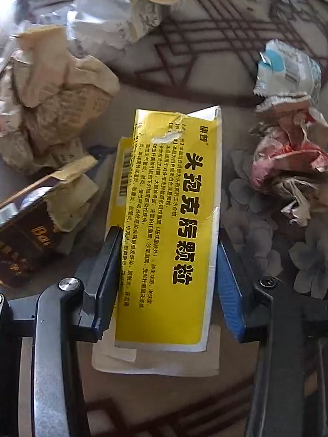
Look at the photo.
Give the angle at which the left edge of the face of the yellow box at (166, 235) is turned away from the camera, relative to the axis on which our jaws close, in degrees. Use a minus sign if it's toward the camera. -2
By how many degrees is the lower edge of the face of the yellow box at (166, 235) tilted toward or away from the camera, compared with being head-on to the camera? 4° toward
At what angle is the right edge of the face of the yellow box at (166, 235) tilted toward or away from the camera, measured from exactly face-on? 3° away
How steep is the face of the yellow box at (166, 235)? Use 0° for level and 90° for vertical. 8°
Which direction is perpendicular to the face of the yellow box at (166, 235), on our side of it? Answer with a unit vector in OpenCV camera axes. [0.04, -0.13, -0.99]
